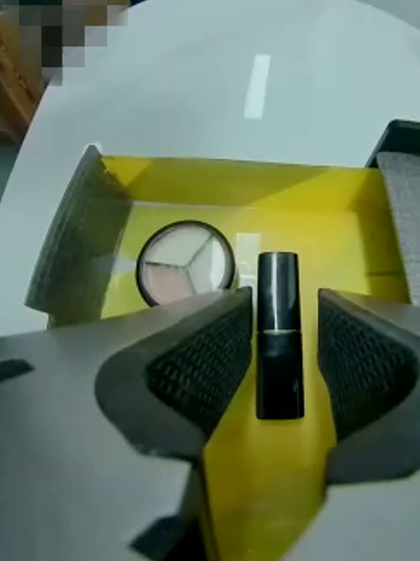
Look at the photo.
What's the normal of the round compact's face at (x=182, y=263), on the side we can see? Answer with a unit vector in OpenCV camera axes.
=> (-0.19, -0.18, -0.96)
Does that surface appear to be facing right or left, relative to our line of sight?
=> Left
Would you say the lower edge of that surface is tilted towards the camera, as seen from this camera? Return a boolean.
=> True
